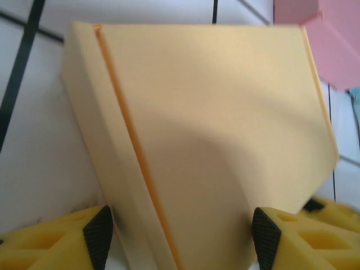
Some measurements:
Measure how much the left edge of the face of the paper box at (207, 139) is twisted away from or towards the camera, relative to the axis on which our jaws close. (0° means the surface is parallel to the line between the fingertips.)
33 degrees towards.
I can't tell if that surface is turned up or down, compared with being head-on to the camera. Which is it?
Up.
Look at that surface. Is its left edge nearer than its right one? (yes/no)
Yes.
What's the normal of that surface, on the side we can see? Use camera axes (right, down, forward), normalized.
[0.54, -0.15, -0.83]
